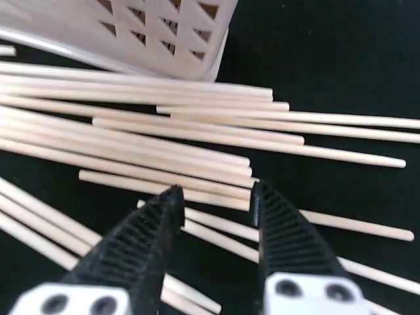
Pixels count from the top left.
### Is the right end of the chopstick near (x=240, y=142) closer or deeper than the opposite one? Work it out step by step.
Ends: right (x=406, y=164); left (x=92, y=122)
Axis, left to right (right, down, forward): (0.98, 0.13, 0.12)
Result: Deeper.

